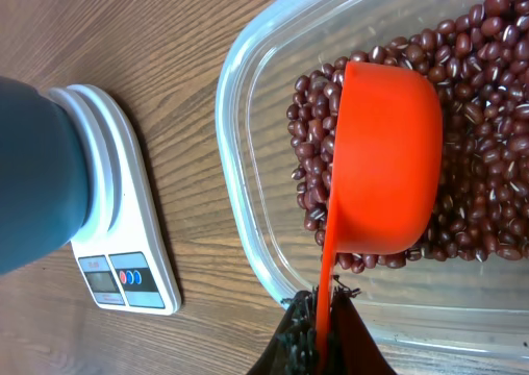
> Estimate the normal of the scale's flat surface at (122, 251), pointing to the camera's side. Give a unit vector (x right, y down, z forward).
[-0.65, 0.26, -0.71]
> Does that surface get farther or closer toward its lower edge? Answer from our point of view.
farther
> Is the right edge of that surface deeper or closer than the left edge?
closer
